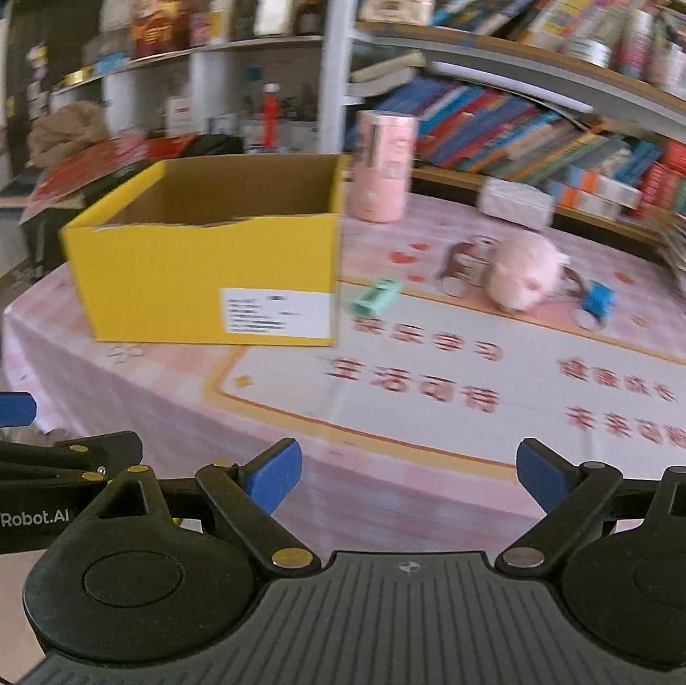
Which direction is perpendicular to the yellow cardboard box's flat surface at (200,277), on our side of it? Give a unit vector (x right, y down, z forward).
(0.00, 0.62, -0.79)
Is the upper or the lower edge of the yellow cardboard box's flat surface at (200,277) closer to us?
the upper edge
